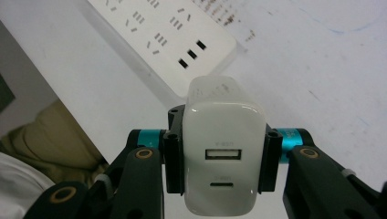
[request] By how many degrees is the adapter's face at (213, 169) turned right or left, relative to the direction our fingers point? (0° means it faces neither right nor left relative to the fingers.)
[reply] 1° left
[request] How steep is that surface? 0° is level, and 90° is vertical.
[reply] 26°
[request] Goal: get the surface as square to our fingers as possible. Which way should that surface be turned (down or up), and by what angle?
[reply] turn it 1° up
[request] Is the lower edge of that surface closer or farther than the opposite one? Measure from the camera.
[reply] farther
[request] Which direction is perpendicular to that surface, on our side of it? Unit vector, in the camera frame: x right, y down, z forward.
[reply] (-0.01, 0.32, -0.95)
